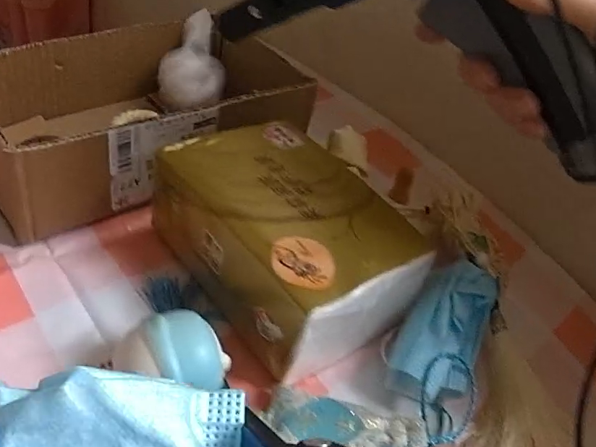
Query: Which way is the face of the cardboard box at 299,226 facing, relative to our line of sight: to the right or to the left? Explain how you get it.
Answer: Normal (right, down, forward): (0.22, -0.73, -0.64)
Result: To the right
